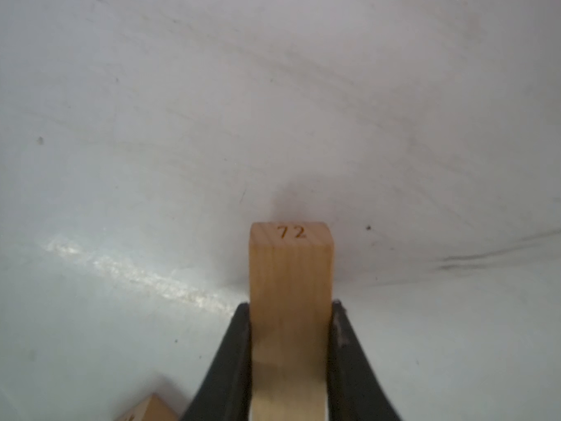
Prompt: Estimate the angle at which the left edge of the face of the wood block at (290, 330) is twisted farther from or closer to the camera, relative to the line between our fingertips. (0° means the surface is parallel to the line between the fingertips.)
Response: 2° closer to the camera

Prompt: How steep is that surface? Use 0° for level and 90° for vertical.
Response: 4°

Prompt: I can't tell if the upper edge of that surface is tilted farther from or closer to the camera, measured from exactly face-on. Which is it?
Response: Closer to the camera

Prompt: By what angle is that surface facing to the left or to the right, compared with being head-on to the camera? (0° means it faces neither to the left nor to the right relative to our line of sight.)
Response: 4° to the right

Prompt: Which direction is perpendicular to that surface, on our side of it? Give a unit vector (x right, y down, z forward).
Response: x=0.03, y=0.28, z=-0.96

